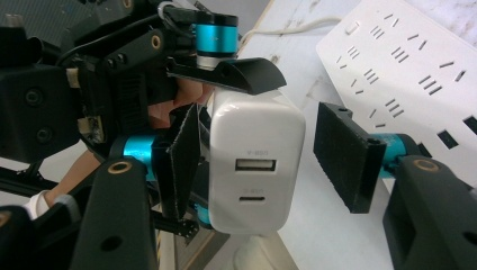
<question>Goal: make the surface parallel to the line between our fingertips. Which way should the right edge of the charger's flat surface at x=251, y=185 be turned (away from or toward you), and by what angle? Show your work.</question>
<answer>Normal (right, down, forward): (-0.04, 0.40, -0.92)
Line between the fingertips: (1.00, 0.01, 0.01)
Result: Turn it away from me by 2°.</answer>
